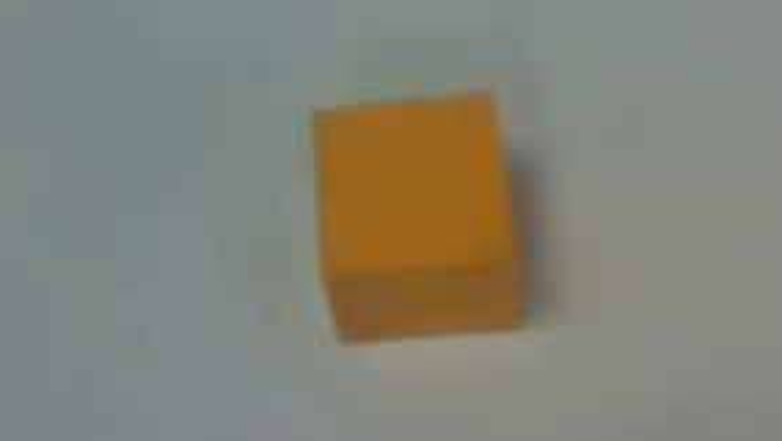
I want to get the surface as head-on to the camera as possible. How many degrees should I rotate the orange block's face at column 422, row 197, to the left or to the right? Turn it 5° to the right
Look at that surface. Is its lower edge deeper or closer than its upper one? Closer
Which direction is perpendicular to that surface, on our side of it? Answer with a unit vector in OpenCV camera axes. x=-0.10, y=-0.43, z=-0.90
